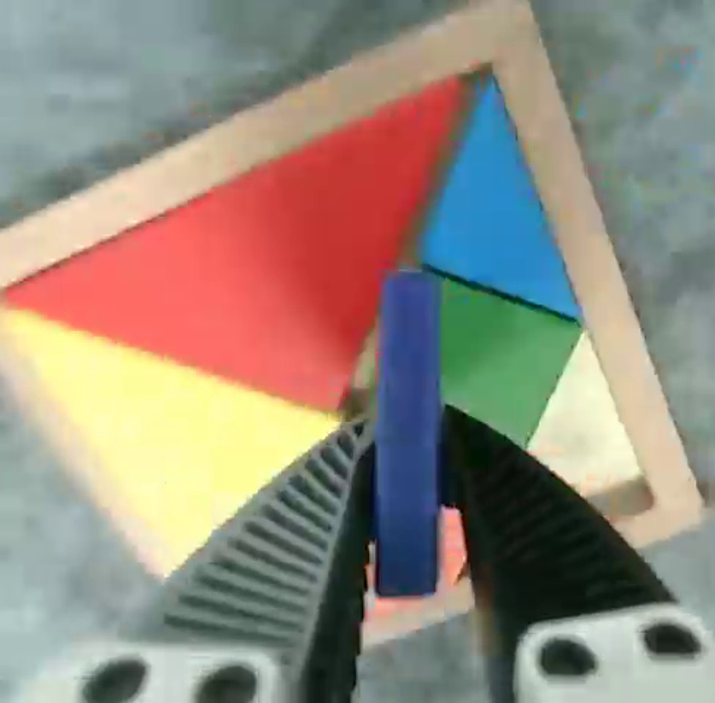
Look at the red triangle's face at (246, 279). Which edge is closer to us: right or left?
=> The right edge.
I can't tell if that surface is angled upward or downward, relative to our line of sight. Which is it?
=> Downward.
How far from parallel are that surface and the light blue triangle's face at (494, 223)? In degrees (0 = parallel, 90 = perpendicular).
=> 2 deg.
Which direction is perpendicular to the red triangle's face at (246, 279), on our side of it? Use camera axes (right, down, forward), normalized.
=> x=-0.18, y=0.41, z=-0.89
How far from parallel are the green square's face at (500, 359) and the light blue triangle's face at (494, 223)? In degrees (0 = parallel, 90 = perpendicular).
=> 1 deg.
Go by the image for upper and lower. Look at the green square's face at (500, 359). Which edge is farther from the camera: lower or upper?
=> The lower edge.
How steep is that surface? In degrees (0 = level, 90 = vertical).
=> 2 deg.
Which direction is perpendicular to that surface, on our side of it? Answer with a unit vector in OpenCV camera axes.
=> x=-0.14, y=0.40, z=-0.91
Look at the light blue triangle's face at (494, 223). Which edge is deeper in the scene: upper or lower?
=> The lower edge.
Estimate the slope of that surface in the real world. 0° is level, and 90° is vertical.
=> 3 deg.
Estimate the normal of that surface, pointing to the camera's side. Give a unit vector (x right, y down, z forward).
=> x=-0.14, y=0.40, z=-0.90
